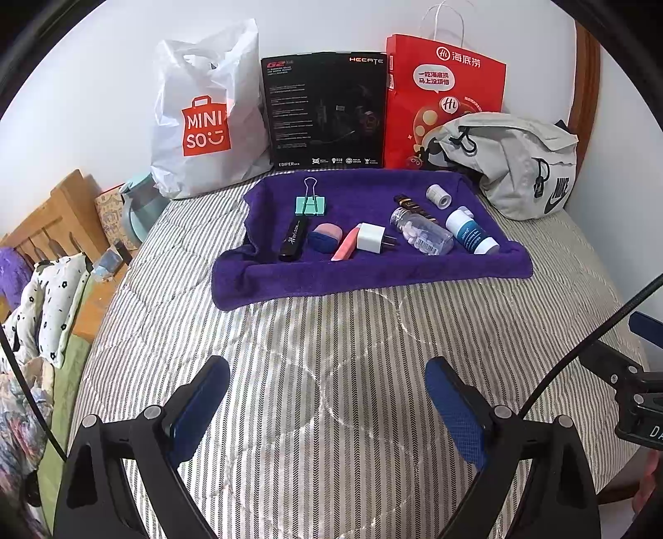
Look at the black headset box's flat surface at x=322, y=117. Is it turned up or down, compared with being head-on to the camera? down
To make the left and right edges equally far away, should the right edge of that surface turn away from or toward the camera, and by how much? turn it away from the camera by 2°
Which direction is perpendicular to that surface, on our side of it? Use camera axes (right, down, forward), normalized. [0.00, 0.73, -0.69]
